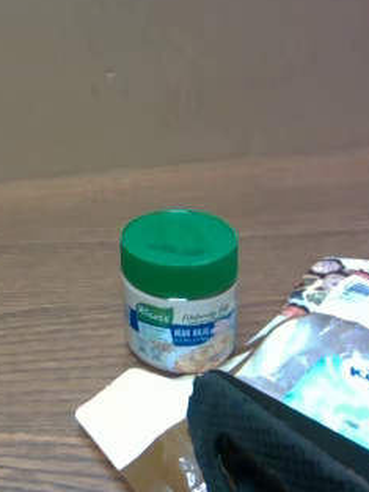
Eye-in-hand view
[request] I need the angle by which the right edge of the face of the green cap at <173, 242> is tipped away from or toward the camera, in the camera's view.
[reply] 1 degree toward
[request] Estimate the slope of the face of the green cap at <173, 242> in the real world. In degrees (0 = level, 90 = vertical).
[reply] 5 degrees
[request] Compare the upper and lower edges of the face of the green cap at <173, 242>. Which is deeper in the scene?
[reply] upper
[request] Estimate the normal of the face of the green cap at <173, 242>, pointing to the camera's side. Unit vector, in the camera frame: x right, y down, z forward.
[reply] x=0.00, y=-0.80, z=-0.60
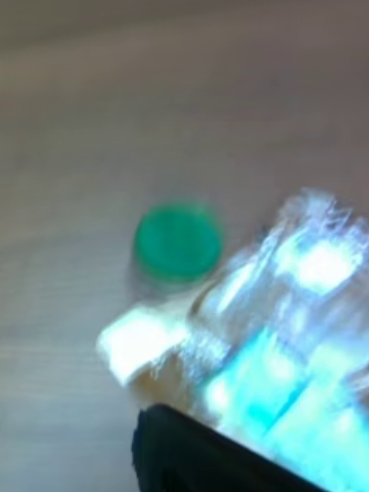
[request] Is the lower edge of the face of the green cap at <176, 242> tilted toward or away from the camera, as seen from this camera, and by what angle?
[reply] 15 degrees toward
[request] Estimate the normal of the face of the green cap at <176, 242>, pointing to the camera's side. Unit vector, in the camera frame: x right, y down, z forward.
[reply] x=0.11, y=-0.25, z=-0.96
